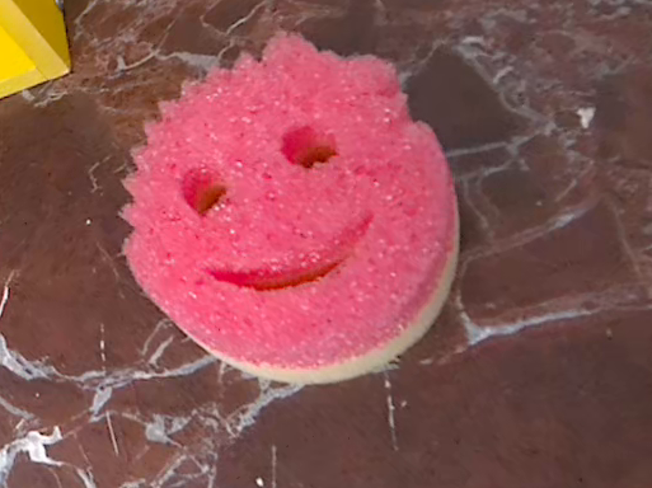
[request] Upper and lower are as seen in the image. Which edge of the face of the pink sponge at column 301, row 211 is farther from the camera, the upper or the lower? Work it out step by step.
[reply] Normal (right, down, forward): (-0.18, -0.31, -0.93)
Result: the upper edge
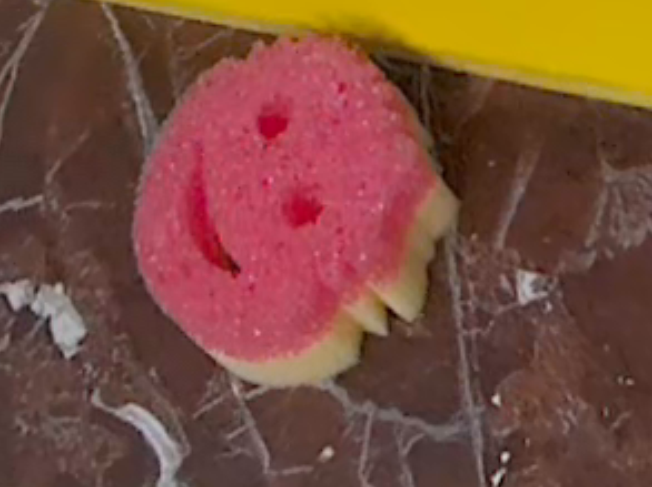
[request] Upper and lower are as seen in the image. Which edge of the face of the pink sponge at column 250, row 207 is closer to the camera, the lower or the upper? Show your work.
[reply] Normal (right, down, forward): (-0.44, -0.39, -0.81)
Result: the lower edge
